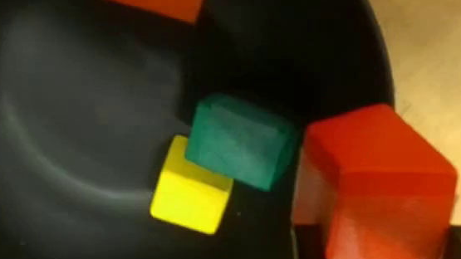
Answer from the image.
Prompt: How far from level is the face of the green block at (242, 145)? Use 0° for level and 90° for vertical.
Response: 9 degrees

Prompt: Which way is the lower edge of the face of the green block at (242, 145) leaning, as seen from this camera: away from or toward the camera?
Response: Away from the camera

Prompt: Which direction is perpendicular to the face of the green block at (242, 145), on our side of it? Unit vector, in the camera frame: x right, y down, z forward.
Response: [-0.06, 0.38, -0.92]

